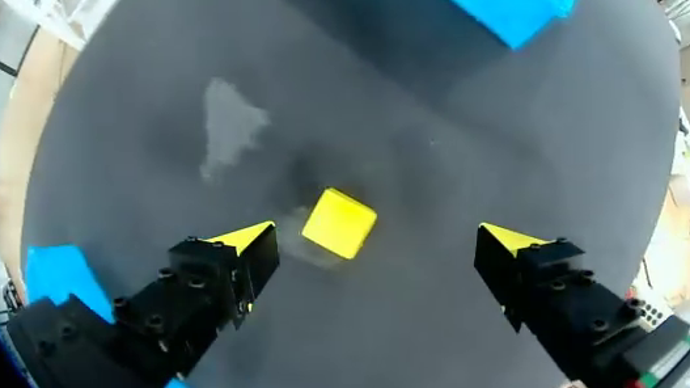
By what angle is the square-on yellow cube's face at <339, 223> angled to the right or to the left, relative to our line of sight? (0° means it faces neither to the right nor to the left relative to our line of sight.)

Left by 2°.

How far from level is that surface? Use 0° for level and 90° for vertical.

5°.

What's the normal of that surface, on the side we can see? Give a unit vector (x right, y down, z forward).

[-0.02, -0.04, -1.00]

